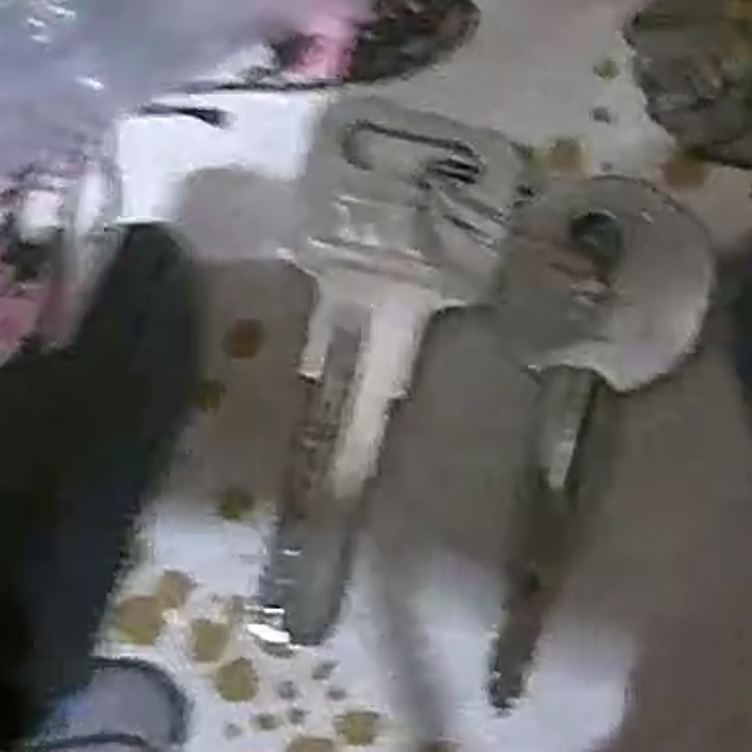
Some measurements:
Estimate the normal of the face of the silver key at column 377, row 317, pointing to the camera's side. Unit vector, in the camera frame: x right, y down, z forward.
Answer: [-0.01, -0.17, -0.99]
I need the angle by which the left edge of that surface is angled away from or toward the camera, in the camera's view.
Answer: 1° away from the camera
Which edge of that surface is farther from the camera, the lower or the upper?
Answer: the upper edge
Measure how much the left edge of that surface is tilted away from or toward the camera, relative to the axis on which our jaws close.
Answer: 3° toward the camera
